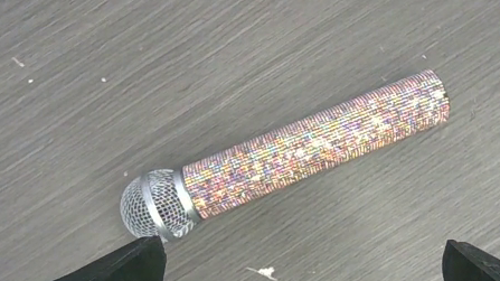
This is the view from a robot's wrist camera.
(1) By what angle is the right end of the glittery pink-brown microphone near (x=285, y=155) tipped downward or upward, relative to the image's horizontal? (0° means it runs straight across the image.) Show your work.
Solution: Ends: right (x=444, y=88); left (x=125, y=224)
Result: 23 degrees upward
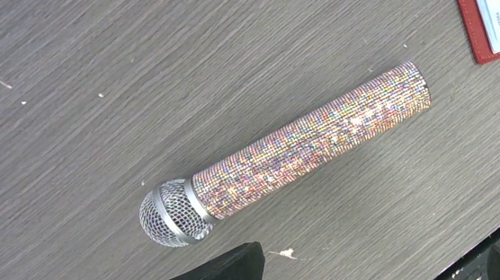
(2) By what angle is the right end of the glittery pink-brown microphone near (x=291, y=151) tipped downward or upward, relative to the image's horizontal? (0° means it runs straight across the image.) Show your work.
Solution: Ends: right (x=422, y=77); left (x=147, y=233)
Result: 30 degrees upward
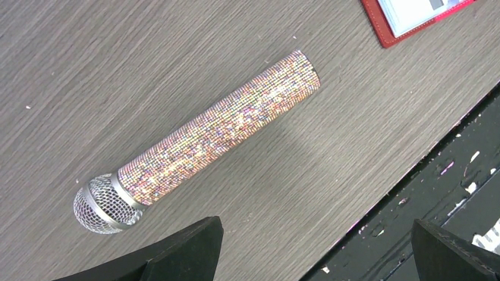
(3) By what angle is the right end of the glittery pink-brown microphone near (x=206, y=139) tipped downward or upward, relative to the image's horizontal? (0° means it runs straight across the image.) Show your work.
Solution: Ends: right (x=312, y=64); left (x=84, y=226)
Result: 36 degrees upward
